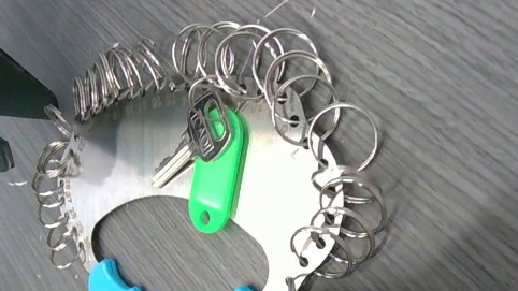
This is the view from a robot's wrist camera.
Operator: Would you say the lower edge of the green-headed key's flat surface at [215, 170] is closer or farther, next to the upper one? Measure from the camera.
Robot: closer
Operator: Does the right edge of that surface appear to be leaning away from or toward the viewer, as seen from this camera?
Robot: toward the viewer
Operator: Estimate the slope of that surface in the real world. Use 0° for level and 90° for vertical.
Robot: 3 degrees
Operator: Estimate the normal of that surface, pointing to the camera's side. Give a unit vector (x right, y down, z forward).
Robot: (-0.63, -0.16, -0.76)
